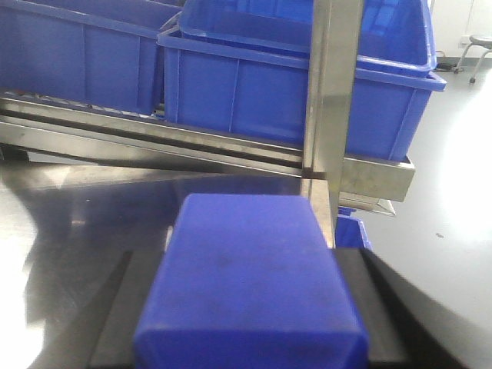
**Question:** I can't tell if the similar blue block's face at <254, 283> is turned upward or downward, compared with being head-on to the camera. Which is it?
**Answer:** up

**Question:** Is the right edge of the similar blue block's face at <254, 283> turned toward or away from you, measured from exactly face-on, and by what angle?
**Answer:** toward by 1 degree

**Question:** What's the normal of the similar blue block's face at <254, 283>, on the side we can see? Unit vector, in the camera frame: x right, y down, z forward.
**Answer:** [-0.03, -0.90, -0.43]

